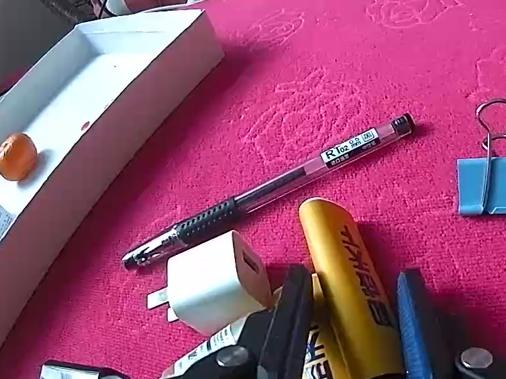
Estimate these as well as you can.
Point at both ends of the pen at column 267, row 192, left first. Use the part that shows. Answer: column 124, row 267 and column 412, row 119
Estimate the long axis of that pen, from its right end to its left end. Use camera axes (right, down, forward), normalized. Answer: (-0.87, 0.45, 0.19)
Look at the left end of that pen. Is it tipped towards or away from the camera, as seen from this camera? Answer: away
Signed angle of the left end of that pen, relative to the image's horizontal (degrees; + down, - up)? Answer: 27
